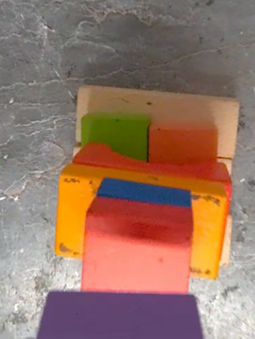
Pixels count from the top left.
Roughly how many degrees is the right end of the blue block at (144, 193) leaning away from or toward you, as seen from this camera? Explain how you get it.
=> Ends: right (191, 200); left (98, 187)
Axis, left to right (right, down, forward): [0.98, 0.13, -0.12]
Result: 4° toward me
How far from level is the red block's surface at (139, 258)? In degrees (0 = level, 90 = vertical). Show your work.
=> Normal (right, down, forward): [-0.09, 0.25, -0.96]
Up: [-0.12, 0.26, -0.96]
Result: 2°
